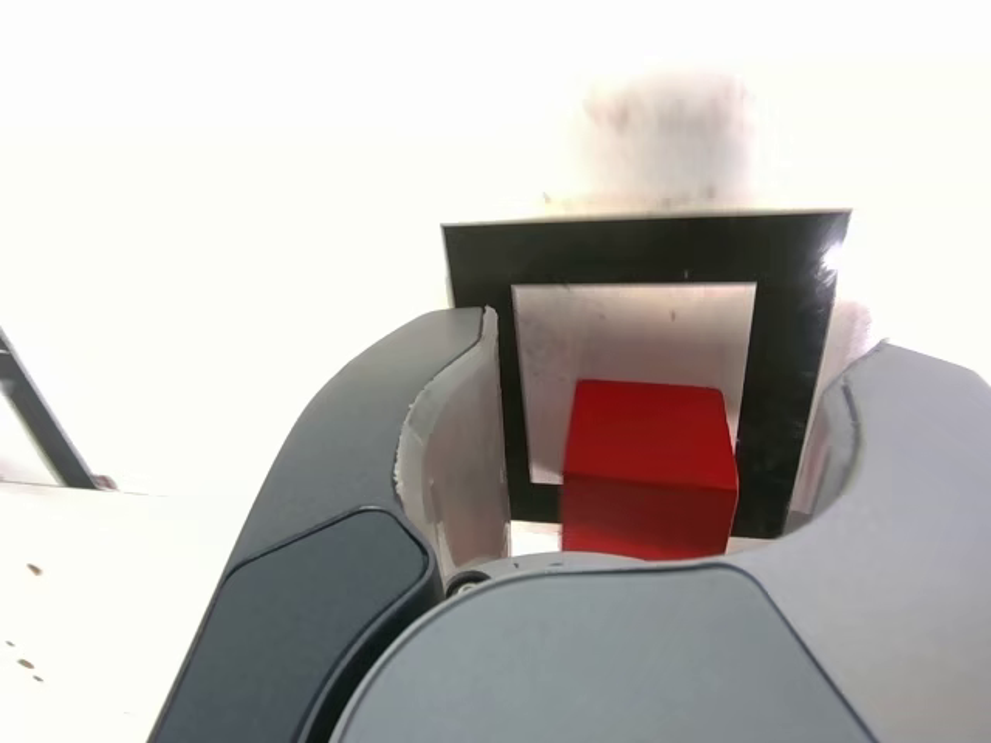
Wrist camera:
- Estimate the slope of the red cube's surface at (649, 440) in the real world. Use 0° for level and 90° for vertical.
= 88°
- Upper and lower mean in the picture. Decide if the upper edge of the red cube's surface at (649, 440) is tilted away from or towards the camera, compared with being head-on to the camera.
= away from the camera
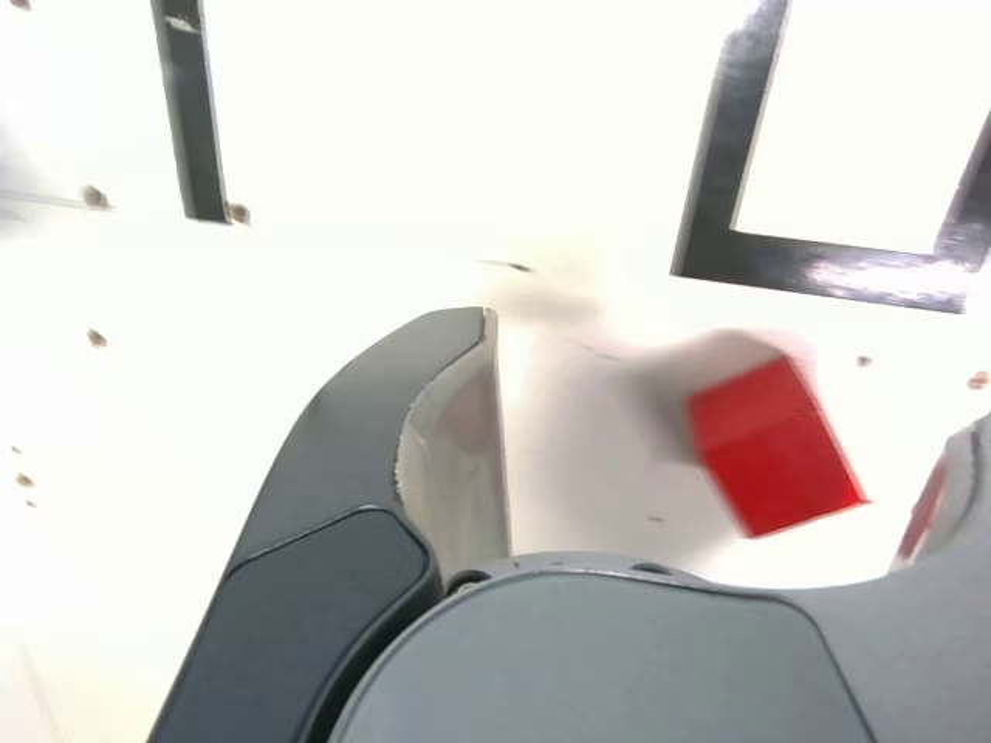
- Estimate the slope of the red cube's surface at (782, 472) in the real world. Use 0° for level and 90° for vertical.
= 6°
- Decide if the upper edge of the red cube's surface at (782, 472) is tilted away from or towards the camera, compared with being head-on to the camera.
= towards the camera
